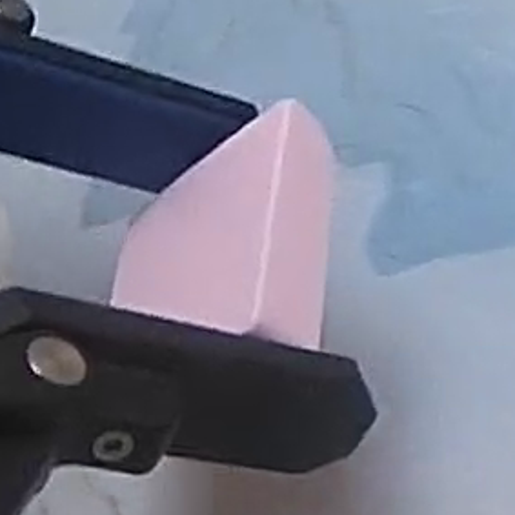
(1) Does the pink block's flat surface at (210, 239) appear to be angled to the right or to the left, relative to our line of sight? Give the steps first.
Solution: Normal (right, down, forward): x=-0.69, y=-0.51, z=-0.52
Result: left
